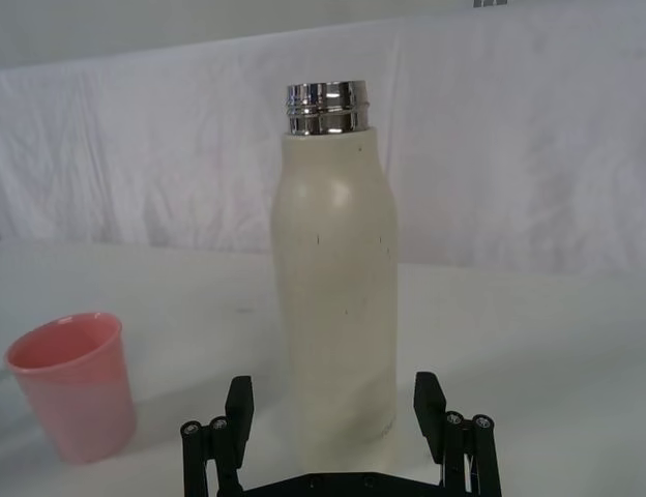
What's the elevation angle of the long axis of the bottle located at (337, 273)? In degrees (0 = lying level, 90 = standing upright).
86 deg.

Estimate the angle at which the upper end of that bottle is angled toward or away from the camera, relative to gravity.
Away from the camera by 4 deg.

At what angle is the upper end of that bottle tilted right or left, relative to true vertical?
Left by 1 deg.

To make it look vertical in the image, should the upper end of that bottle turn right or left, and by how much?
Turn it right by 4 deg.

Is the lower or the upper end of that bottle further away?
The lower end.

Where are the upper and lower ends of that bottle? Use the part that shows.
(324, 82) and (351, 472)

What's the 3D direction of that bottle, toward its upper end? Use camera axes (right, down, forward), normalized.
(-0.08, -0.96, -0.28)

